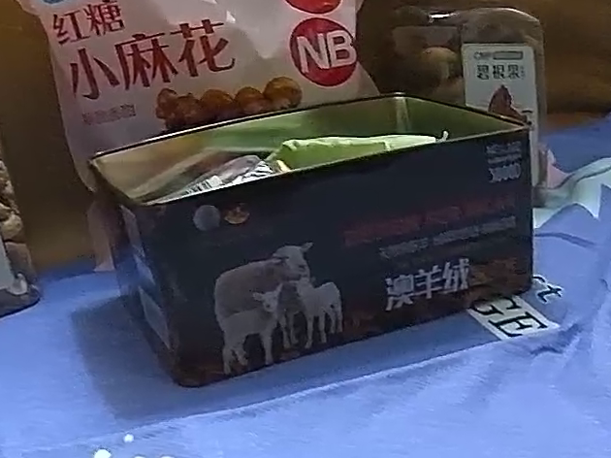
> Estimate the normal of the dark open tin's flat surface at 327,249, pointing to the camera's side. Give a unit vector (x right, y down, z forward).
[0.45, 0.25, -0.86]
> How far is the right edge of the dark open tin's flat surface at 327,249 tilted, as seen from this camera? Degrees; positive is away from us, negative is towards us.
29
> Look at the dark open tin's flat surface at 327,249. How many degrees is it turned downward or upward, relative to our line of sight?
18 degrees down
